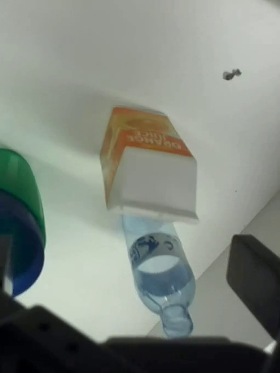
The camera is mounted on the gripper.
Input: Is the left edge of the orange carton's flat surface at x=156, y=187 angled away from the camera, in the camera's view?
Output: no
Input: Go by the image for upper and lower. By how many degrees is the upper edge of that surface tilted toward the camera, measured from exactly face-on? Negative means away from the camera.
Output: -24
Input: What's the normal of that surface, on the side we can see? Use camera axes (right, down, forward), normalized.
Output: x=0.27, y=-0.39, z=-0.88
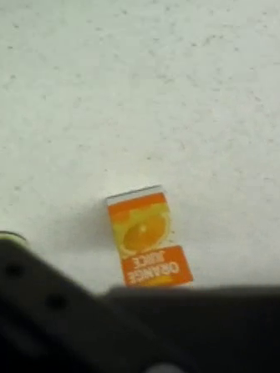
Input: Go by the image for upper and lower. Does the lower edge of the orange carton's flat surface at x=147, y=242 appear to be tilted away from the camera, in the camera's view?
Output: no
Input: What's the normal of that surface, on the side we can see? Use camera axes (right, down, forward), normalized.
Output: x=-0.16, y=-0.62, z=-0.77
